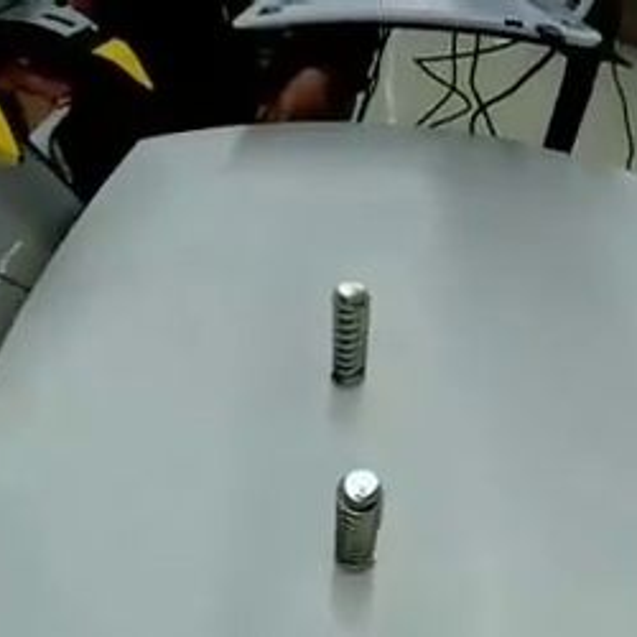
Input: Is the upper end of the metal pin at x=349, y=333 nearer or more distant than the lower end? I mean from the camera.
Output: nearer
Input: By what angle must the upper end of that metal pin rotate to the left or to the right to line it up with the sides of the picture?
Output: turn it left by 2°
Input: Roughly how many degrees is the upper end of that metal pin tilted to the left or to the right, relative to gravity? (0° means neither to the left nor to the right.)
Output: 0°
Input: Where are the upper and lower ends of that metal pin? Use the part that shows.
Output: x=351, y=283 and x=348, y=383
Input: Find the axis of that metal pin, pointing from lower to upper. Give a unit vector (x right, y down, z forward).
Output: x=-0.03, y=-0.72, z=-0.69
